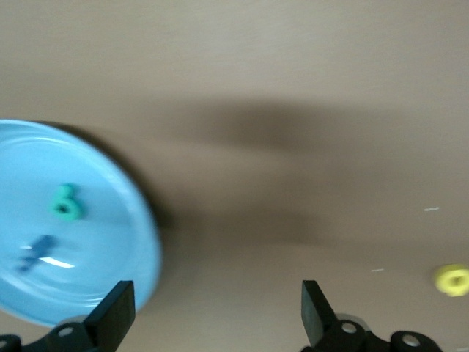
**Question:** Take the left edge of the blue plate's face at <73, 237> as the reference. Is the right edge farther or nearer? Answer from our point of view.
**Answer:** nearer

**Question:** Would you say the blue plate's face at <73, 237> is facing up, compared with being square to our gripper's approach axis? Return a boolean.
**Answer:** false

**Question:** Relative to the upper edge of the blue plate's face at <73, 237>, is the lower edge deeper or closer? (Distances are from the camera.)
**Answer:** deeper

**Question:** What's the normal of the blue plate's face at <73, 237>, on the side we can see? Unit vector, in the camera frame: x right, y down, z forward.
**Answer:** (-0.11, 0.34, -0.94)

